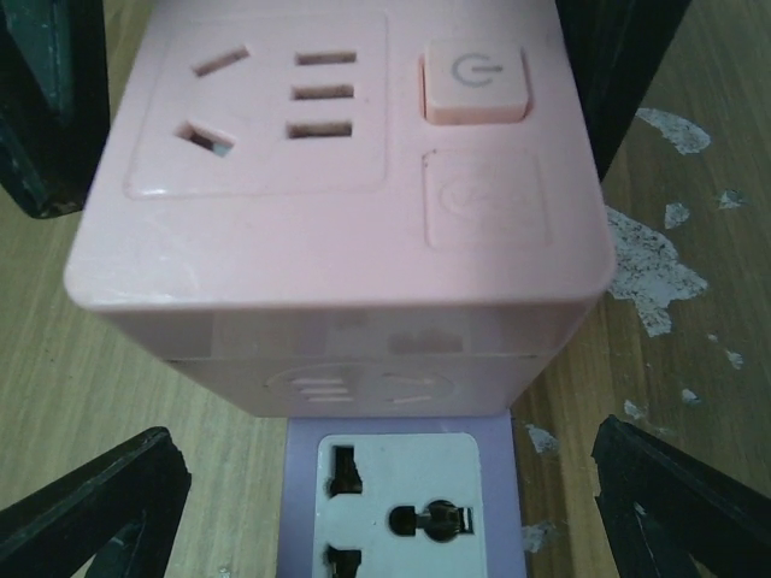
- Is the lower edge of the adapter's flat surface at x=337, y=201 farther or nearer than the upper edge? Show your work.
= Normal (right, down, forward): (-0.06, -0.42, -0.91)
Result: Nearer
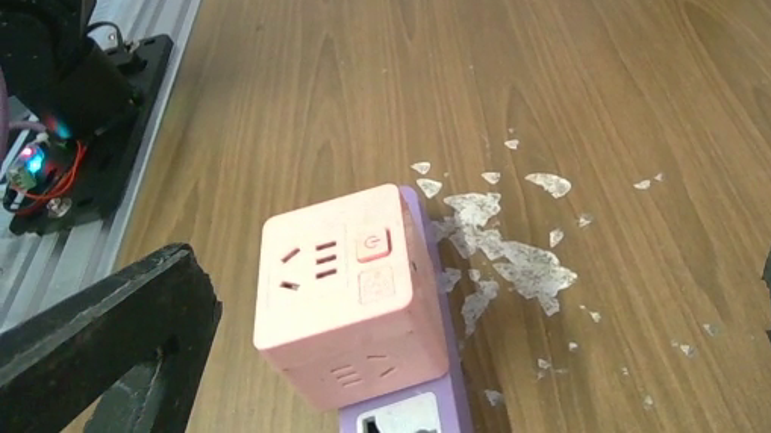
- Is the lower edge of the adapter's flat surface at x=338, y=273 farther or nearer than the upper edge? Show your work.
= Normal (right, down, forward): (-0.29, -0.58, -0.76)
Result: Nearer
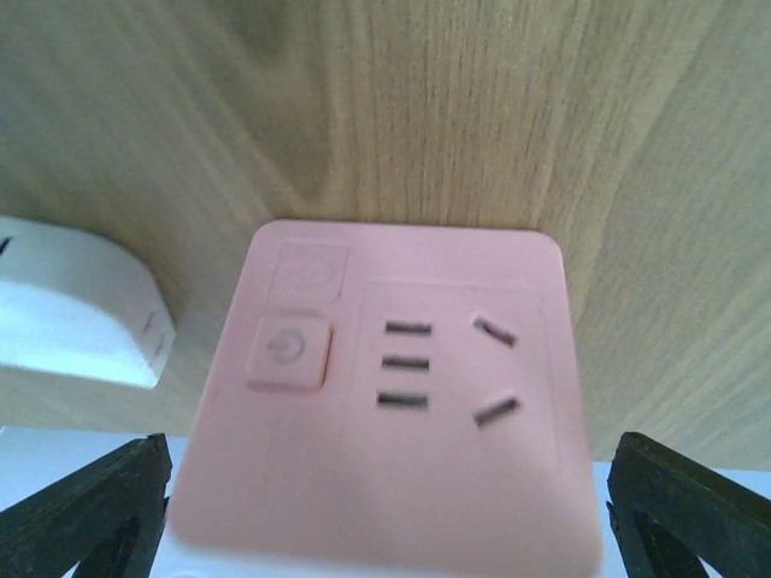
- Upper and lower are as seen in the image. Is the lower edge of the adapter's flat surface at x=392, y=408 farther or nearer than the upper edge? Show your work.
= Normal (right, down, forward): (-0.02, -0.53, -0.85)
Result: Nearer
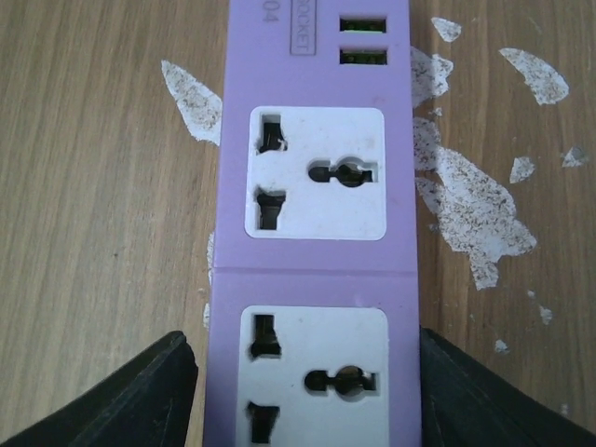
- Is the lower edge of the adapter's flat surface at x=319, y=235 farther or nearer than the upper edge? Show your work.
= Normal (right, down, forward): (0.01, -0.20, -0.98)
Result: Nearer
